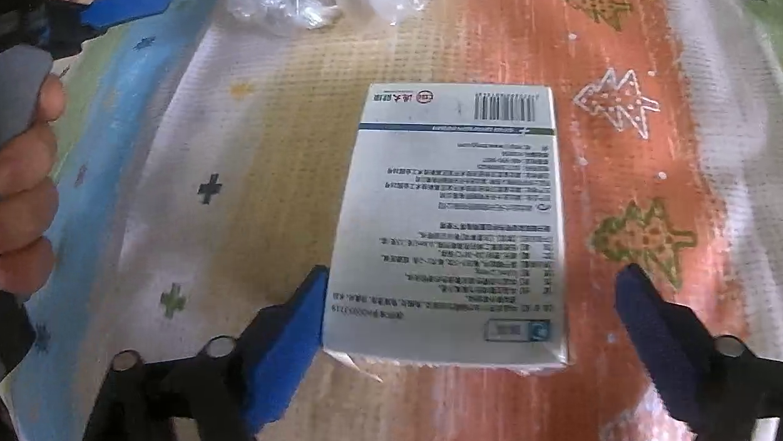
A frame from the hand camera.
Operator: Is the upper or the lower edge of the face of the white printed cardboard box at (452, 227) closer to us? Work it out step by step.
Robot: Normal (right, down, forward): x=-0.24, y=-0.39, z=-0.89
Result: the lower edge
